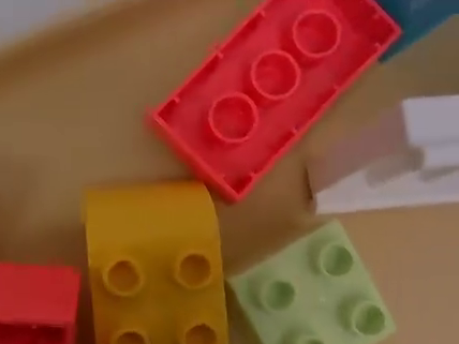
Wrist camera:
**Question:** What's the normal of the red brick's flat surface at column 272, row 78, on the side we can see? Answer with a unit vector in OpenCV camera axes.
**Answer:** [0.30, -0.24, -0.92]

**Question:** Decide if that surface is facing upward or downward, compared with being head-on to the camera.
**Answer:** up

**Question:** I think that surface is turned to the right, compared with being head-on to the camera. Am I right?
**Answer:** yep

